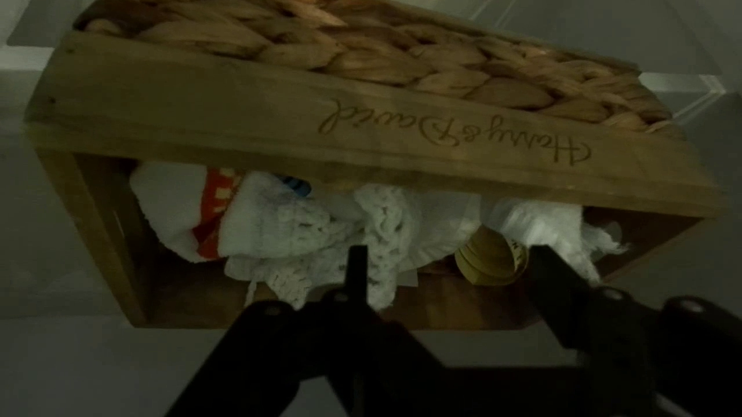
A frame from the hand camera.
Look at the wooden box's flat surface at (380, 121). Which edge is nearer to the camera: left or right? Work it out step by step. Normal (right, down, forward): x=0.30, y=-0.54, z=-0.79
Result: the left edge
